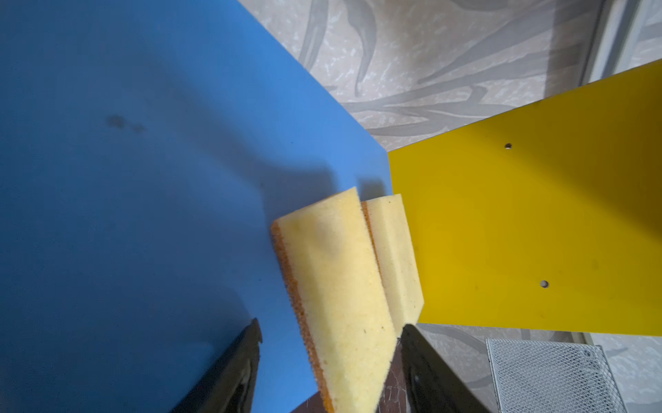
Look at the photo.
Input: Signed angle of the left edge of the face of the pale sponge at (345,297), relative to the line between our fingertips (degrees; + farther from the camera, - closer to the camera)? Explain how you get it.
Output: Normal (right, down, forward): [0.82, -0.17, -0.55]
Line between the fingertips: [1.00, 0.00, 0.02]
Result: -54
